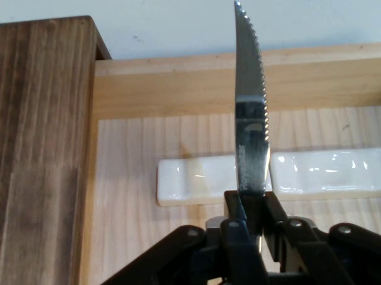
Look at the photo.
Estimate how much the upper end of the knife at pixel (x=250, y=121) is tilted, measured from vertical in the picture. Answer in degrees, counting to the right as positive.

-2

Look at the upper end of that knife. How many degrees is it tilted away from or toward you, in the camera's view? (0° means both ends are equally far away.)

0°.

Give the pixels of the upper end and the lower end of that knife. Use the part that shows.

(x=247, y=0) and (x=254, y=236)

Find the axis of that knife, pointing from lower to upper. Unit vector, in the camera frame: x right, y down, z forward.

(-0.04, -1.00, -0.05)

